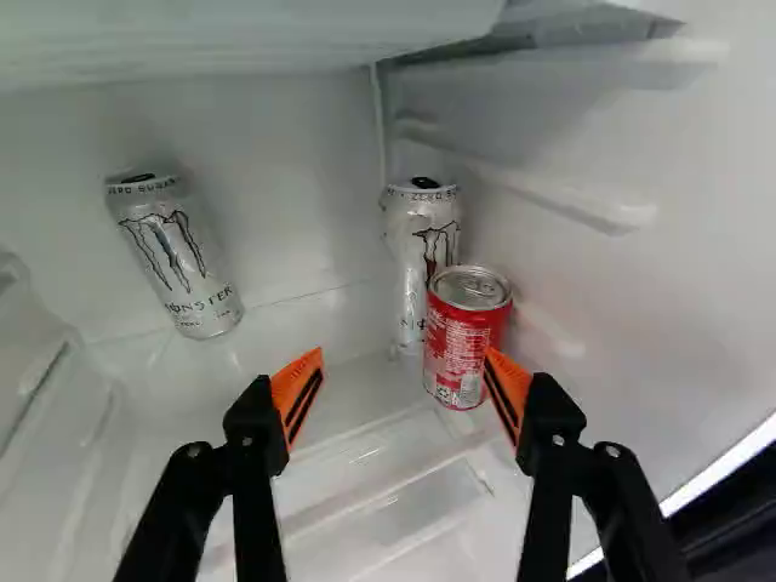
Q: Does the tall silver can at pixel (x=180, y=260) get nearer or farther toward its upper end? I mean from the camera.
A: Nearer
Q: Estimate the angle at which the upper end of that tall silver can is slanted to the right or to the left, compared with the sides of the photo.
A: 27° to the left
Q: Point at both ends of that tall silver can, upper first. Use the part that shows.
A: (x=135, y=171) and (x=219, y=334)
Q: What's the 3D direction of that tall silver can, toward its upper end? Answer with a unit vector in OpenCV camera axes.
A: [-0.06, -0.83, -0.55]
